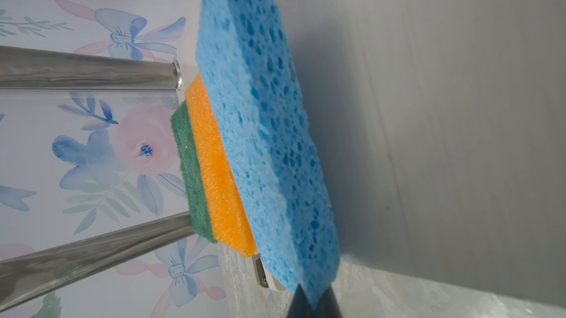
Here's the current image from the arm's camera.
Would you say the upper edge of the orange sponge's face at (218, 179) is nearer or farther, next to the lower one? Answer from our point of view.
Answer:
nearer
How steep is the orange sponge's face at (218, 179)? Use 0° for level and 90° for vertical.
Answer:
1 deg
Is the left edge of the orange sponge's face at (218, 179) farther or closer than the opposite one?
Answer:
farther
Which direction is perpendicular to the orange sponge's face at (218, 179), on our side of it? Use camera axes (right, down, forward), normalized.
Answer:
x=-0.81, y=0.16, z=-0.56
